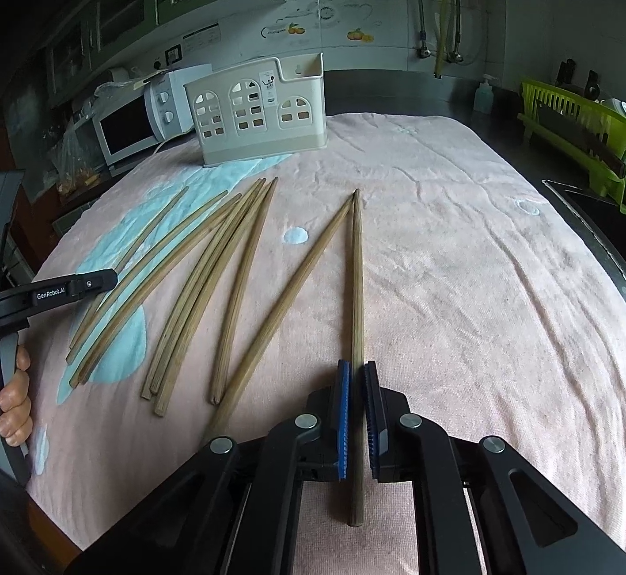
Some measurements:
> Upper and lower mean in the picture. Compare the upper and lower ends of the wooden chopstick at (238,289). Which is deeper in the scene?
The upper end.
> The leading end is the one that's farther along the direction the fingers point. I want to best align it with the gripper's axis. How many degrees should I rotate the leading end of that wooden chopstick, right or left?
Turn it right by 4°.
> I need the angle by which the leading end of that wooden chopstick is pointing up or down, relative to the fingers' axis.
Up by 36°.
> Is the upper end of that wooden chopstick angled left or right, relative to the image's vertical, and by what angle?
Right by 15°.
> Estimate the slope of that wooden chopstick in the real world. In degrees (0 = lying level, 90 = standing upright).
0°.
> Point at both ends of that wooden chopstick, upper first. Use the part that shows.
(276,177) and (214,404)
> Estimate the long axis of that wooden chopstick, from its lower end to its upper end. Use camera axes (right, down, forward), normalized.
x=0.04, y=-0.74, z=0.67
